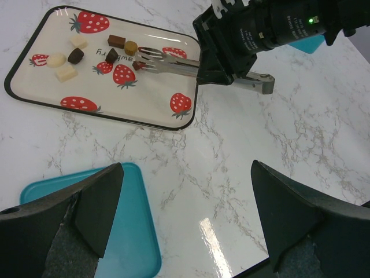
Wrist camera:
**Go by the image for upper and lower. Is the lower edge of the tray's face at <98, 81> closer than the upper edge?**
yep

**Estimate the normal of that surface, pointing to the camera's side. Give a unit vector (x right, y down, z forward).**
(0.18, -0.41, -0.89)

